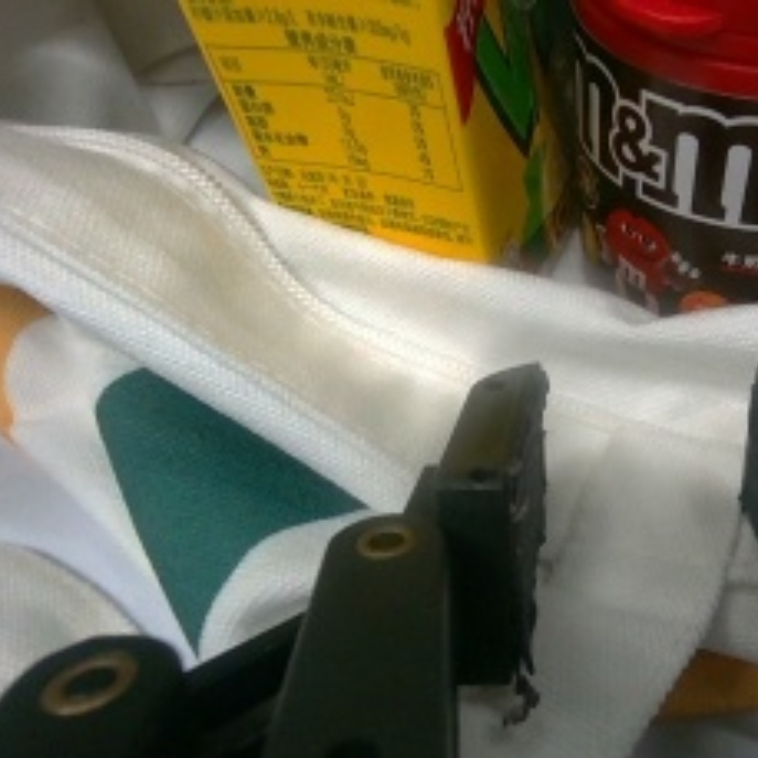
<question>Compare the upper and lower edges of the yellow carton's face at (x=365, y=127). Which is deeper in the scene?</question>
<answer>Lower.</answer>
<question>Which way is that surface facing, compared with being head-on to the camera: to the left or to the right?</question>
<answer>Left.</answer>
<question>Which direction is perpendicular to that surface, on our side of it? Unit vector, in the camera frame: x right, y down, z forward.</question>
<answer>x=-0.42, y=0.73, z=-0.54</answer>
